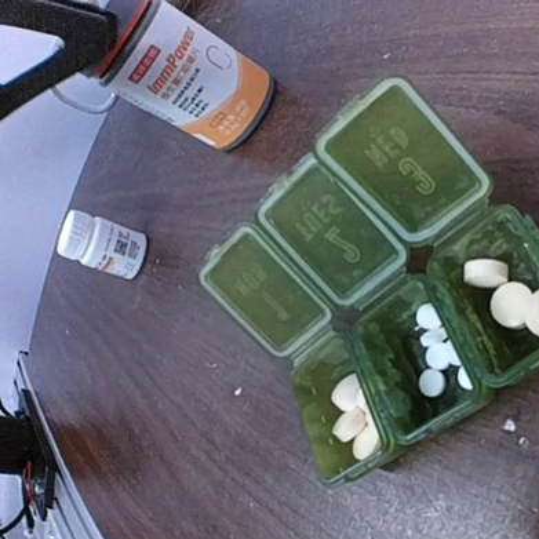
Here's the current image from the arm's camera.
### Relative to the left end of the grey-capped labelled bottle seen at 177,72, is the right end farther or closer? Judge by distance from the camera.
farther

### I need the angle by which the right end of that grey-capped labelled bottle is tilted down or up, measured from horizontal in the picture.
35° down

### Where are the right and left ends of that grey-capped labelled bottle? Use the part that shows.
255,127 and 98,18

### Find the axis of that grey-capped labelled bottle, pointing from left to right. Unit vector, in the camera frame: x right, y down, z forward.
(0.73, 0.33, 0.60)

